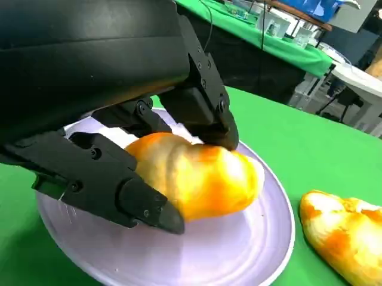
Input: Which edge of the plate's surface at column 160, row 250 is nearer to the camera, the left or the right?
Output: left
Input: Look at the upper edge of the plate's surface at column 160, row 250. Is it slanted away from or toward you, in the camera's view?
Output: away
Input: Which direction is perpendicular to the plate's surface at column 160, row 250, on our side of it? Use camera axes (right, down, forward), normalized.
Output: x=0.32, y=-0.78, z=-0.54
